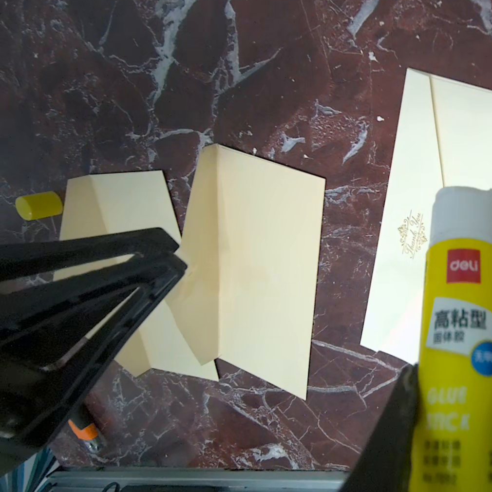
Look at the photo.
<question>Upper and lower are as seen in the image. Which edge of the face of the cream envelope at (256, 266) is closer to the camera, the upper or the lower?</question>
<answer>The upper edge</answer>
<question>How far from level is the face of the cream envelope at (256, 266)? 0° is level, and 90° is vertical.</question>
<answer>0 degrees</answer>
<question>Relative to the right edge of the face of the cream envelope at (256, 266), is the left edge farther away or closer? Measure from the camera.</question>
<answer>Farther away</answer>
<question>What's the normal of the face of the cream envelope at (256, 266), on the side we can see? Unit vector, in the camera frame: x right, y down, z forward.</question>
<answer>x=-0.72, y=0.33, z=-0.61</answer>
